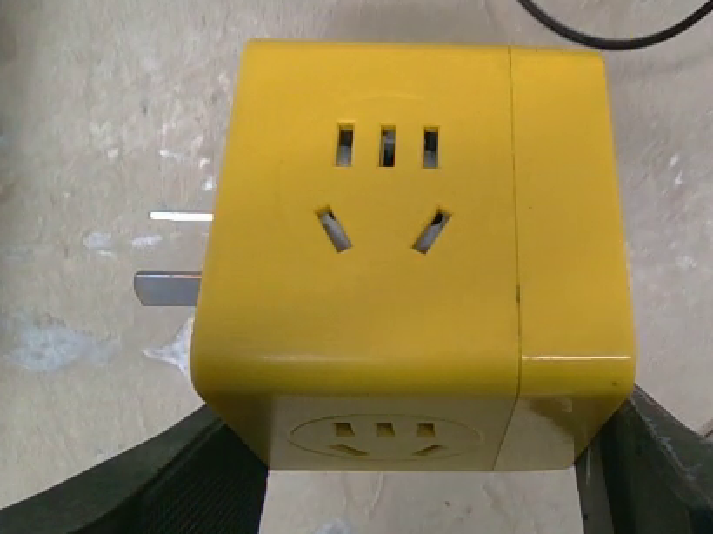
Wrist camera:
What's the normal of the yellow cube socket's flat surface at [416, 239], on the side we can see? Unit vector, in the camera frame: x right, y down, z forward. x=-0.09, y=-0.36, z=-0.93
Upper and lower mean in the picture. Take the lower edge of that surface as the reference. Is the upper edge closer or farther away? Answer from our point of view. farther away
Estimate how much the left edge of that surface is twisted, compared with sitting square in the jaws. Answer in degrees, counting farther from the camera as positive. -2
